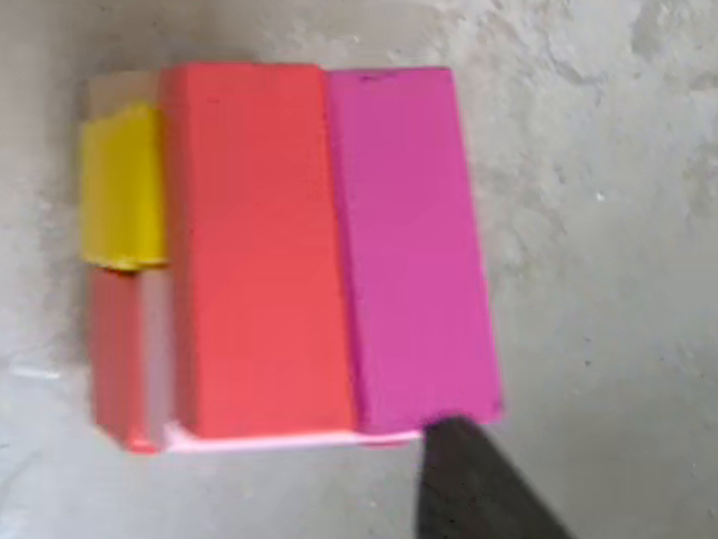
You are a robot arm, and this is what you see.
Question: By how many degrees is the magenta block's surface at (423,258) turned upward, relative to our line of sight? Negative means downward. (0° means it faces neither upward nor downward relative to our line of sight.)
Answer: 1

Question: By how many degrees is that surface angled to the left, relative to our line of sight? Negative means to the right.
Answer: -33

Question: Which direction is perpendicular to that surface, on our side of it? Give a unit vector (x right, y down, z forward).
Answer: (0.50, 0.00, -0.87)

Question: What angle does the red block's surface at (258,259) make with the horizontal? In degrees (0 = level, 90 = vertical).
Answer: 2°

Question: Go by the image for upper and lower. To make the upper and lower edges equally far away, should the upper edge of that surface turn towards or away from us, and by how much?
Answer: 0°

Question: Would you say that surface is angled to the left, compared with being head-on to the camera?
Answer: No

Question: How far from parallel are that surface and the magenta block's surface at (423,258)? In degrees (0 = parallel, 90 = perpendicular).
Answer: 2°

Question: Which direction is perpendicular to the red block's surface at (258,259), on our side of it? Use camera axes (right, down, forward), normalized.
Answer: (0.47, 0.00, -0.88)

